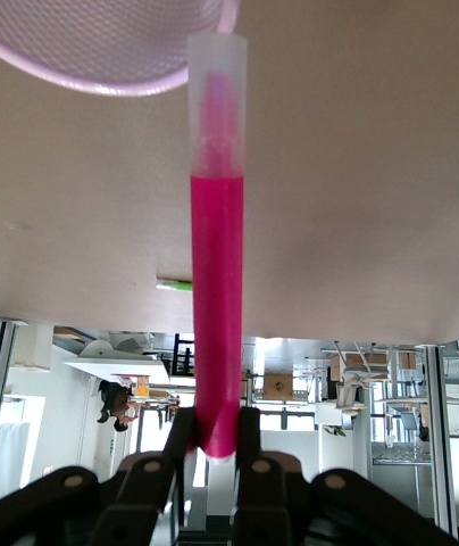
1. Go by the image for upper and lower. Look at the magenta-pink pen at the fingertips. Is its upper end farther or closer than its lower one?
Closer
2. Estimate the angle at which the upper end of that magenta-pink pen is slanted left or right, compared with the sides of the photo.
0 degrees
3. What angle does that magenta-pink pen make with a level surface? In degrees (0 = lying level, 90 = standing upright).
48 degrees
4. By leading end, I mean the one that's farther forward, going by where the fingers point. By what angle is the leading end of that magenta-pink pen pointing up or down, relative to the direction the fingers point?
72 degrees down
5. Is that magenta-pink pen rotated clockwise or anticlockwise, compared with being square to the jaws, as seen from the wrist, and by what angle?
3 degrees clockwise
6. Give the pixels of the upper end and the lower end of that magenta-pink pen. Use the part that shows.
(218,33) and (216,460)
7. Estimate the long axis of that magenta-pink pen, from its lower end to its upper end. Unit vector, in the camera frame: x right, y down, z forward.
(0.02, -0.91, -0.41)
